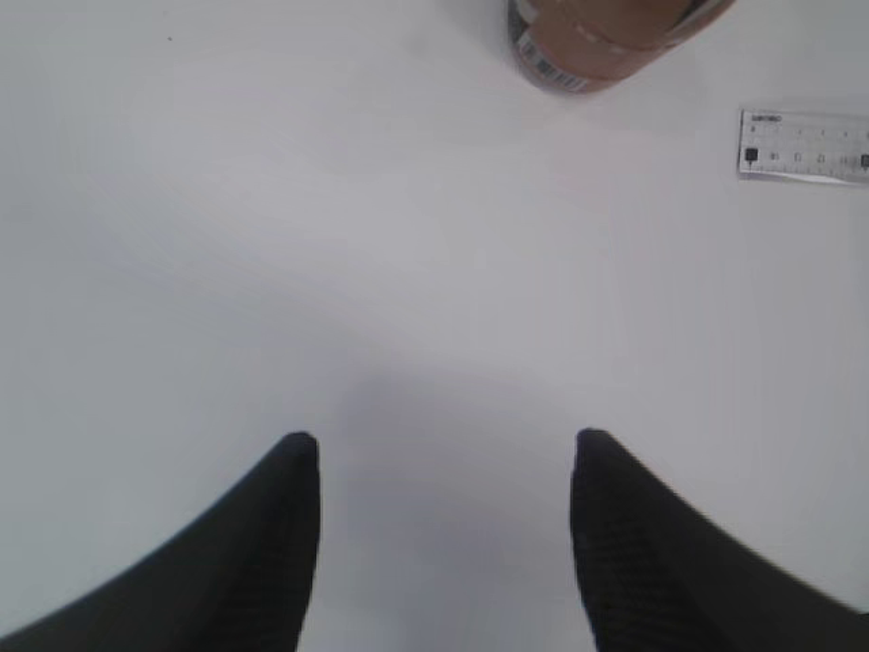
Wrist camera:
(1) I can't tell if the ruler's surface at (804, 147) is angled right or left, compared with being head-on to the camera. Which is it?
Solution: Right.
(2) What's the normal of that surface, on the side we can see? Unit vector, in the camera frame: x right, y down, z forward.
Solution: (0.15, 0.10, -0.98)
